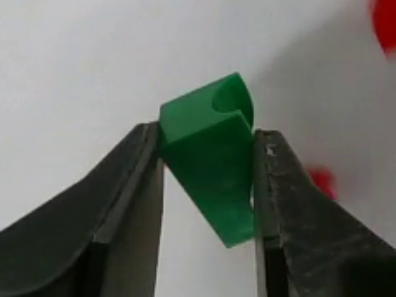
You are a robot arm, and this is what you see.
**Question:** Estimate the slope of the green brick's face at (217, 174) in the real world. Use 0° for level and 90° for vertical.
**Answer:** 16°

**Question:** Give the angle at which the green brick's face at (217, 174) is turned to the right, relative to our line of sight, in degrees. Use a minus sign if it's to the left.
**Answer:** 8

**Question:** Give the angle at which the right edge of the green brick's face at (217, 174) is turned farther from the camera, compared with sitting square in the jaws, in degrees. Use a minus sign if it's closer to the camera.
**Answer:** 8

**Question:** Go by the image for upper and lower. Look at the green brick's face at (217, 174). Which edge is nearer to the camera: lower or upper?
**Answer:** upper

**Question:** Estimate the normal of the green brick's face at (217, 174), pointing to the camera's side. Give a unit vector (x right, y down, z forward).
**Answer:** x=0.08, y=0.64, z=-0.76

